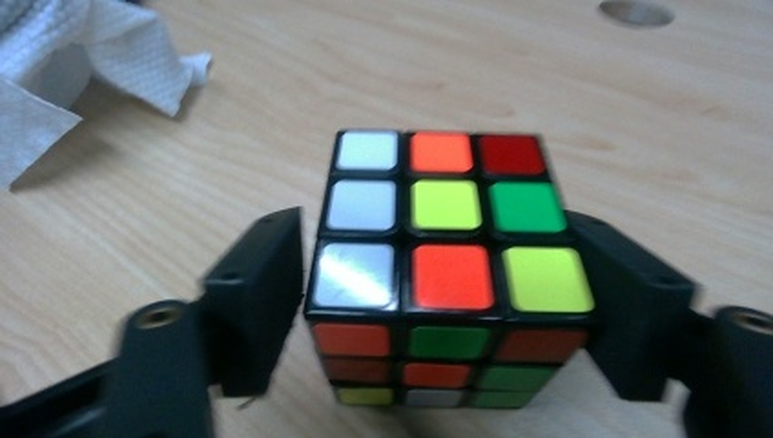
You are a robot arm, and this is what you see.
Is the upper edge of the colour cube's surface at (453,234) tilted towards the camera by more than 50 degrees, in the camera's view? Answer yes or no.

No.

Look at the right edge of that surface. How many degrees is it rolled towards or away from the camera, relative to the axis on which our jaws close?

1 degree towards.

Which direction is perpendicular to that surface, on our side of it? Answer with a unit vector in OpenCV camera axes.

x=0.00, y=-0.63, z=-0.78

